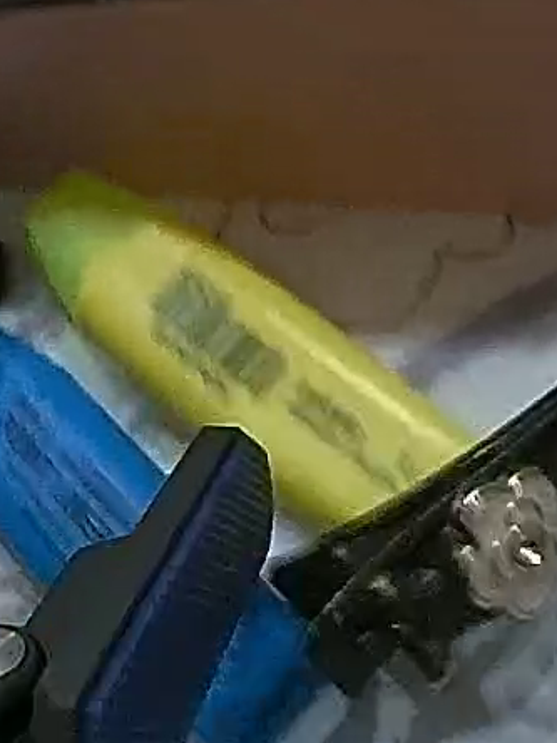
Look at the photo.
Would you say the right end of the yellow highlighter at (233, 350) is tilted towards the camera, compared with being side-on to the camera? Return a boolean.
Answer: True
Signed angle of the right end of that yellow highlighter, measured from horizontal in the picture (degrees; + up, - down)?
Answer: -37
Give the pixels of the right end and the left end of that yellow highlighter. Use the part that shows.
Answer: (438, 494) and (38, 196)
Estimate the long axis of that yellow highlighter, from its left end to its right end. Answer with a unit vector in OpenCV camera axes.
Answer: x=0.63, y=0.45, z=-0.63
